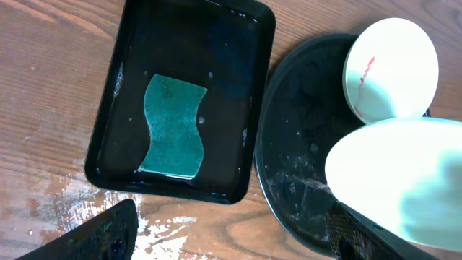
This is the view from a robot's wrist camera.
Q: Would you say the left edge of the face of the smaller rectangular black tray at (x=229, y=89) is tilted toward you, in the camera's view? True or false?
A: true
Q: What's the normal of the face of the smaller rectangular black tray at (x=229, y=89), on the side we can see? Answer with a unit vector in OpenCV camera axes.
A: x=0.30, y=-0.05, z=-0.95
